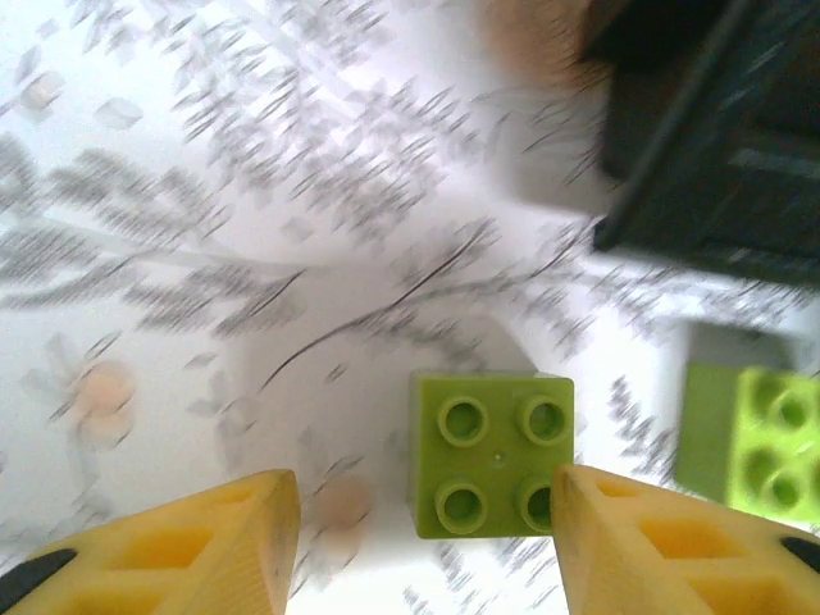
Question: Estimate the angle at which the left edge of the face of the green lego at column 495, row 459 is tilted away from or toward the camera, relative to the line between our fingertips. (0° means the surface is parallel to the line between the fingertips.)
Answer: 2 degrees toward the camera

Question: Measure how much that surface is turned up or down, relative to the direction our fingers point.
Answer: 30 degrees up

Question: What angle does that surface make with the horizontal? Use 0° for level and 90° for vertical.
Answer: 5 degrees

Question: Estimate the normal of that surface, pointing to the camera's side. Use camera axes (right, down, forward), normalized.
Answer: (0.02, -0.07, -1.00)

